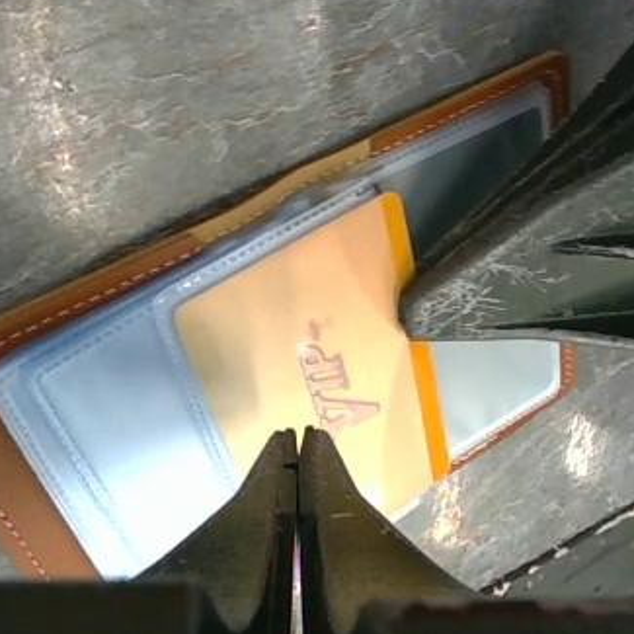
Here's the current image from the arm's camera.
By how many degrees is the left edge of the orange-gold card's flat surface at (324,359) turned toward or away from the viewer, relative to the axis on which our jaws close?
toward the viewer by 30°
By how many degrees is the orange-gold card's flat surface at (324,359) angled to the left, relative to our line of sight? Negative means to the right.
-34
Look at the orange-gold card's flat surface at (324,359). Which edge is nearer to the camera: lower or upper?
the upper edge
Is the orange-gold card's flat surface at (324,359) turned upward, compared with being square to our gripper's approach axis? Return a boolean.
true
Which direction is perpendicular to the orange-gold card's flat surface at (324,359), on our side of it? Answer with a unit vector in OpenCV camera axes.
[0.51, 0.35, -0.79]
